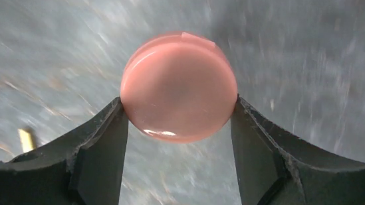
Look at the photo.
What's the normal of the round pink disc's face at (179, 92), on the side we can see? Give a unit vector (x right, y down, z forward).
(-0.04, 0.44, -0.90)
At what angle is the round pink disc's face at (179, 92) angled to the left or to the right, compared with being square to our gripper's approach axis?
2° left.
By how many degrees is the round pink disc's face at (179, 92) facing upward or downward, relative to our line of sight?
24° down.
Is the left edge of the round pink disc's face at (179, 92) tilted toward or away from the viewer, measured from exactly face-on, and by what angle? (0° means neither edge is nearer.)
3° away.
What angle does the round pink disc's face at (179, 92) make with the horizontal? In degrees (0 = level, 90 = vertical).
8°.
